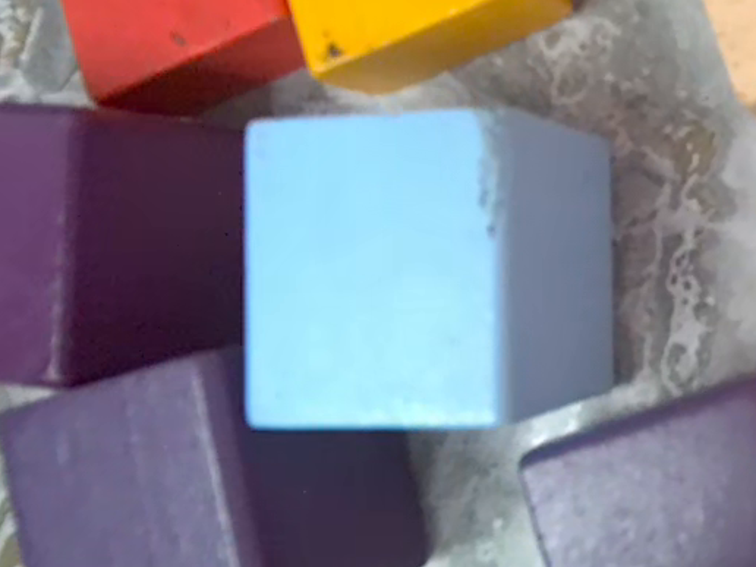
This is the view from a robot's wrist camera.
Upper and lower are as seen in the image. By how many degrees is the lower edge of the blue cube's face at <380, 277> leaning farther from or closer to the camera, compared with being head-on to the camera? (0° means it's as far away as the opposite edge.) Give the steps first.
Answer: Normal (right, down, forward): (-0.56, 0.03, -0.83)
Result: 2 deg farther.
